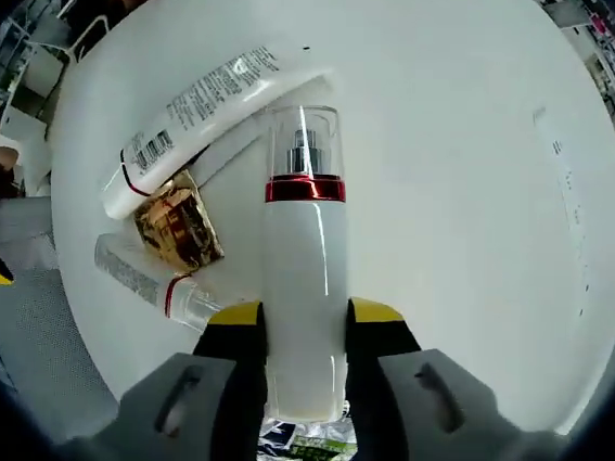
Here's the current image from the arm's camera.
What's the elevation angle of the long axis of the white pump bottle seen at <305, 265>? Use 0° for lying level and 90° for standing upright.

5°

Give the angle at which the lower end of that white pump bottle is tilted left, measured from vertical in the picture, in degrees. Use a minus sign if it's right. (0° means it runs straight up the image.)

1

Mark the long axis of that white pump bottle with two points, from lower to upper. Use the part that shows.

<304, 422> and <307, 105>

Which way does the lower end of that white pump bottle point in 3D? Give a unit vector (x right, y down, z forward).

[-0.01, 1.00, -0.08]

